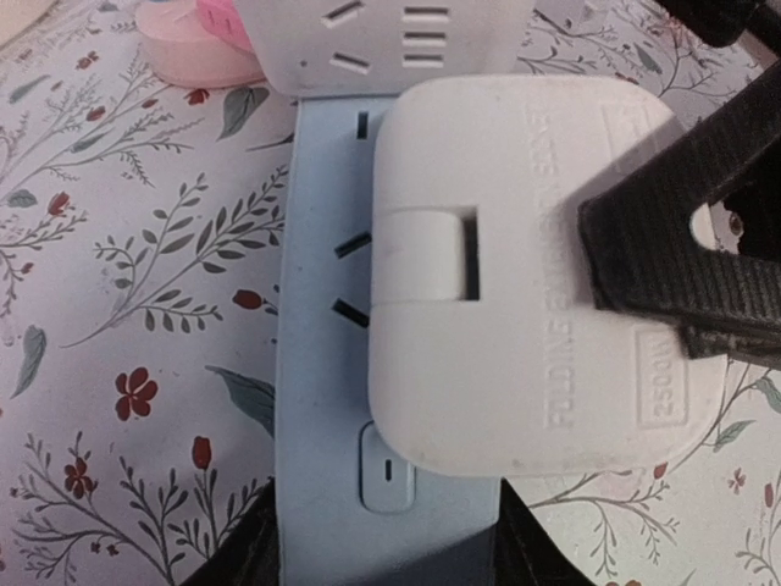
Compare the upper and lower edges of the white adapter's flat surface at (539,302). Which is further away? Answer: The upper edge
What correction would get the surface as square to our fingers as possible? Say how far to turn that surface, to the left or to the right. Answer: Turn it to the right by 14°
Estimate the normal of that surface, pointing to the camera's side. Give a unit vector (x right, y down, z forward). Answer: [-0.20, -0.16, -0.97]
